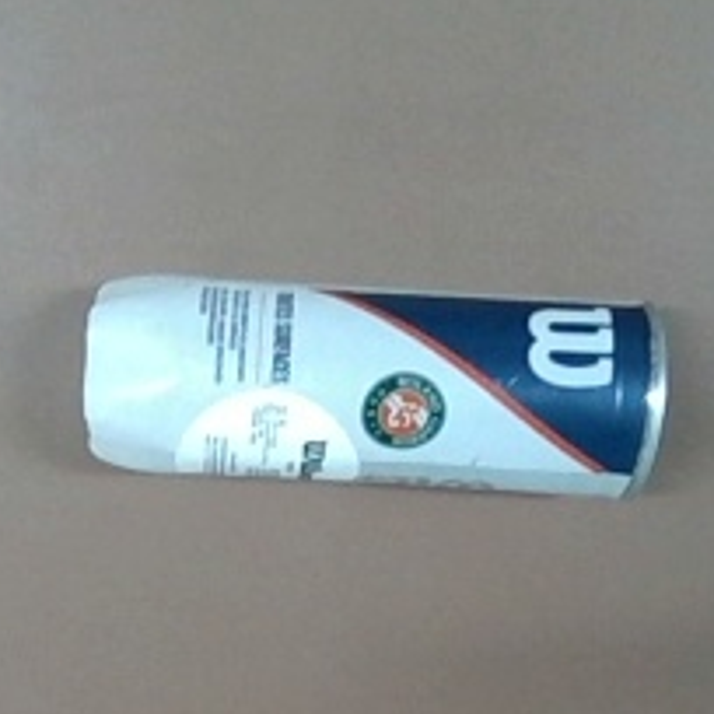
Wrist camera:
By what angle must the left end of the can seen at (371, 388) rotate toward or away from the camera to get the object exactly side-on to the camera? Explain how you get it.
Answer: Ends: left (86, 372); right (665, 404)
Axis, right to left (right, down, forward): [-1.00, -0.06, -0.04]
Result: turn it away from the camera by 3 deg
